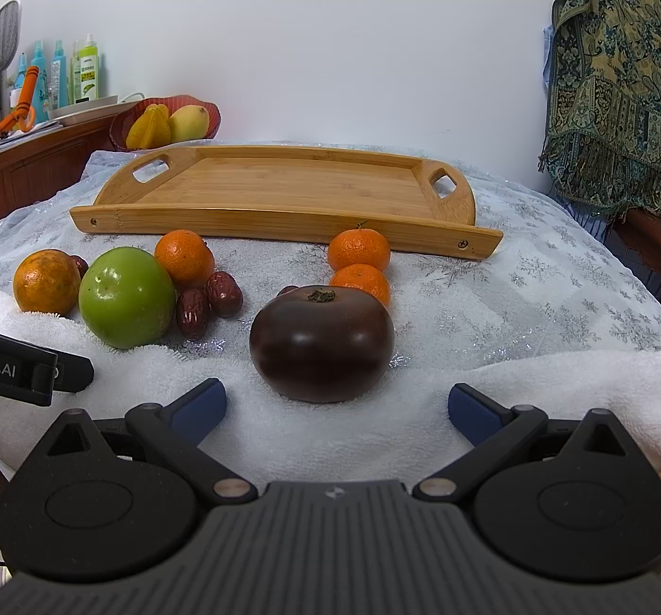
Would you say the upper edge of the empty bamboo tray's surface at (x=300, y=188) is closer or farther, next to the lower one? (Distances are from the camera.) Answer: Farther
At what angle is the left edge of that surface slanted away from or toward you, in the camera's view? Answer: Toward me by 4 degrees
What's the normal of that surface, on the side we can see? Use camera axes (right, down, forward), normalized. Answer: x=0.05, y=-0.80, z=-0.59
